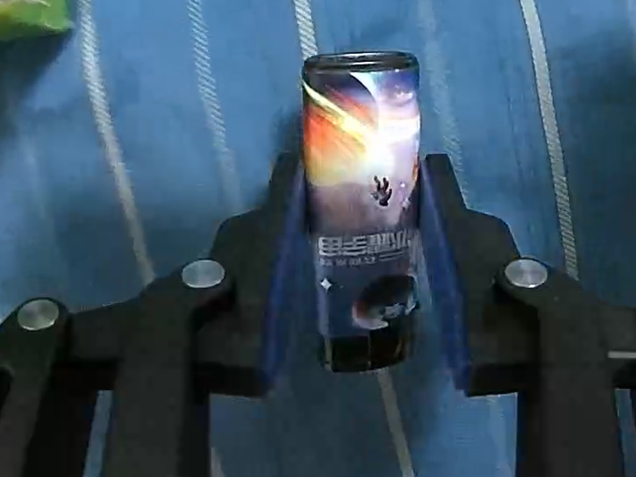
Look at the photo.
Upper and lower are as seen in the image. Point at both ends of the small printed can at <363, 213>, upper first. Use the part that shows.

<357, 52> and <370, 372>

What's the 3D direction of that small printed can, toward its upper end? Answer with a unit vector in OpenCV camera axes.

[-0.05, -0.93, -0.36]

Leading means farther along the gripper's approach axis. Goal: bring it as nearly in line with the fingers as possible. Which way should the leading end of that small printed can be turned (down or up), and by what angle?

turn it down by 74 degrees

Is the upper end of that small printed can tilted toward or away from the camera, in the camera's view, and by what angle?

toward by 21 degrees

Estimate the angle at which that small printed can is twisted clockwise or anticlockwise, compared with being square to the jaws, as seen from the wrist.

anticlockwise by 3 degrees

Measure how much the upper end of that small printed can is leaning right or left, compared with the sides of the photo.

left by 2 degrees

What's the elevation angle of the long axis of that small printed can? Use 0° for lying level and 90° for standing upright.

4 degrees

